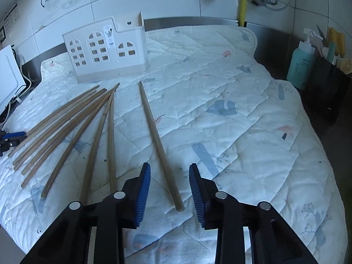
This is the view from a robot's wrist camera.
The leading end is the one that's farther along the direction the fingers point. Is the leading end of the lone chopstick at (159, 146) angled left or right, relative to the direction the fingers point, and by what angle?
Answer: 19 degrees left
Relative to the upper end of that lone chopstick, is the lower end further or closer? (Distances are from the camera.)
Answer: closer
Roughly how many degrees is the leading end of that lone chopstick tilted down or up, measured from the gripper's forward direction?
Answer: 29 degrees up
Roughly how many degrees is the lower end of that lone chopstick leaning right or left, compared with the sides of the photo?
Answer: 18 degrees right
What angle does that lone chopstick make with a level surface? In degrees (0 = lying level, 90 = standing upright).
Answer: 0 degrees
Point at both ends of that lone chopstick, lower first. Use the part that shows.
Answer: (181, 211) and (139, 81)
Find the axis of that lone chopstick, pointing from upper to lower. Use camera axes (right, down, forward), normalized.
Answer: [0.32, 0.68, -0.66]
